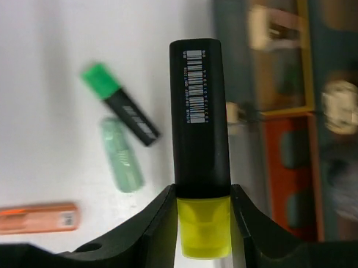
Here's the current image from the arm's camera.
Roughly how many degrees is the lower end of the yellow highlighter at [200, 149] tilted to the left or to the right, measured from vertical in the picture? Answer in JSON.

{"direction": "right", "degrees": 4}

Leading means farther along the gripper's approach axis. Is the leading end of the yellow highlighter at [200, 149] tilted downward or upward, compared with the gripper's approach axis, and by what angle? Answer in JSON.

{"direction": "up", "degrees": 38}

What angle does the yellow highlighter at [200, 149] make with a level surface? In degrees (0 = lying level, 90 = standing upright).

6°

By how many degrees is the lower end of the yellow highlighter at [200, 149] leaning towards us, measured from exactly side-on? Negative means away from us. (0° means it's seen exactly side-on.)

3

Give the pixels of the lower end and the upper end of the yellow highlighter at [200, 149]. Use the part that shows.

[208, 258] and [193, 39]

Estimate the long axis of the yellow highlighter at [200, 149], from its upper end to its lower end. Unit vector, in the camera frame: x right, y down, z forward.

(0.06, 0.99, -0.10)

